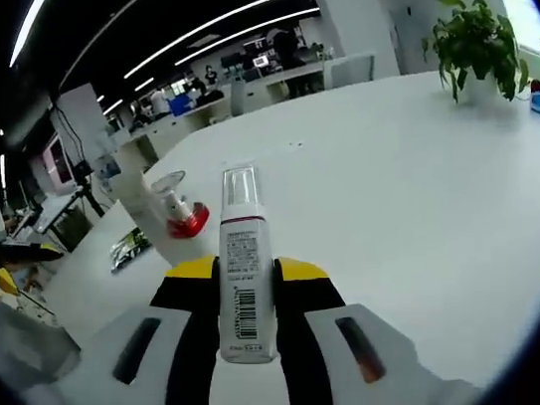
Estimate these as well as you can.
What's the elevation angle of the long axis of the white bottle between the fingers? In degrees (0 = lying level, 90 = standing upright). 22°.
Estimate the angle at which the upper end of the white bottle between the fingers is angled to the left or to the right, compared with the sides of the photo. 3° to the left.
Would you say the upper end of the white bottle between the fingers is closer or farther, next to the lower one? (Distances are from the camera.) Farther.
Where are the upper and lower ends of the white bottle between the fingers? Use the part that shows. (x=241, y=165) and (x=251, y=364)
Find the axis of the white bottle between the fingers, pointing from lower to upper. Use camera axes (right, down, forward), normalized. x=-0.11, y=-0.86, z=0.51
